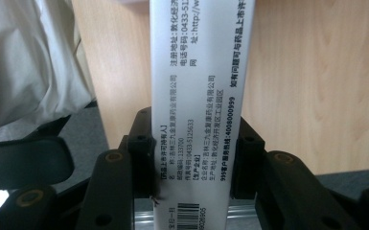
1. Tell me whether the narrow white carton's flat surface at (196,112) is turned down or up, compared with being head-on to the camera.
Down
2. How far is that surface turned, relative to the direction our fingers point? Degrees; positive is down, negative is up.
0
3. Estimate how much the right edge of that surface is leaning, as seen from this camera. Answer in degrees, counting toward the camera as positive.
-6
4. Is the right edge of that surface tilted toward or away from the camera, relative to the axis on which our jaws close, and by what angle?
Toward by 3°
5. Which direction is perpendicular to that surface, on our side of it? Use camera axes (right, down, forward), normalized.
x=0.05, y=0.31, z=-0.95
